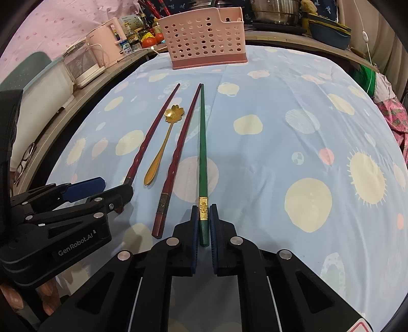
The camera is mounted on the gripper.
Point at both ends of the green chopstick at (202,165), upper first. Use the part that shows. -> (202,83) and (203,246)
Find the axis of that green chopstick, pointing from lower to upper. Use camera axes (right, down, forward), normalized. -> (-0.01, -0.81, 0.59)
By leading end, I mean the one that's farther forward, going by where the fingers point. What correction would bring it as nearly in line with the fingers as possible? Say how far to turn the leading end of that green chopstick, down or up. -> Turn it 41 degrees down
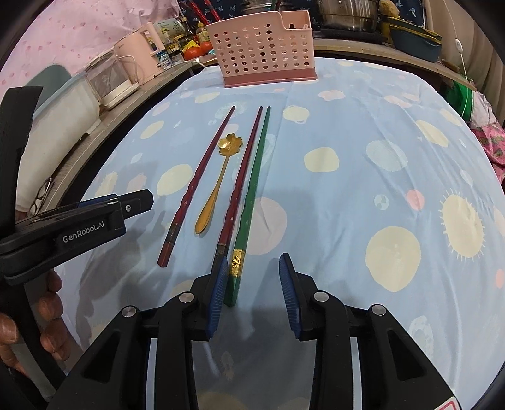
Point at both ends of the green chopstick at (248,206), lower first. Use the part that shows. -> (228,306) and (269,106)
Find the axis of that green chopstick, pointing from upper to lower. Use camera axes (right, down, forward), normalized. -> (-0.16, 0.82, -0.55)
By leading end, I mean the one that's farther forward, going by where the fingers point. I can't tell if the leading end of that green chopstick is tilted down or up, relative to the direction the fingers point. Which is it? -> Up
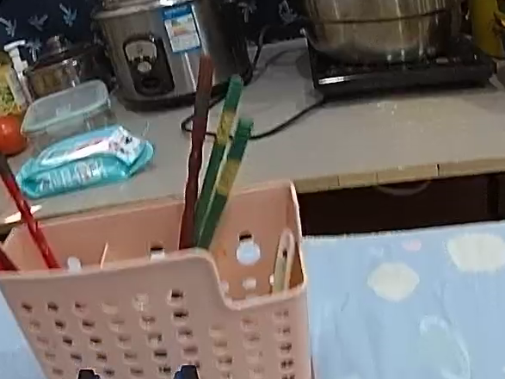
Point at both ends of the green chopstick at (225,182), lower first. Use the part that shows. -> (201,248) and (247,117)
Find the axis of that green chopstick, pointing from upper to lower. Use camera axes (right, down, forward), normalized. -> (-0.32, 0.82, 0.47)
